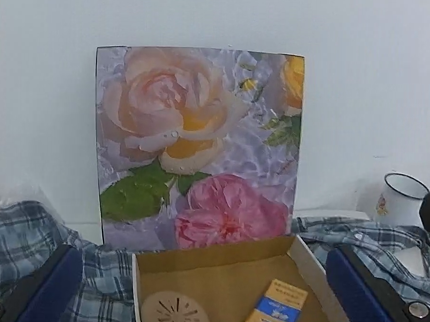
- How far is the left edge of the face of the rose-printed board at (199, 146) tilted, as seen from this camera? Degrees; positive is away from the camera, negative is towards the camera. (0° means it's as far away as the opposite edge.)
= -8
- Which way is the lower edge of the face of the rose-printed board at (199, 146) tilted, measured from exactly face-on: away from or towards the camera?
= away from the camera
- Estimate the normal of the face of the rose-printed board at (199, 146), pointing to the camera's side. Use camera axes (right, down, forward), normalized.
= (0.18, 0.21, -0.96)
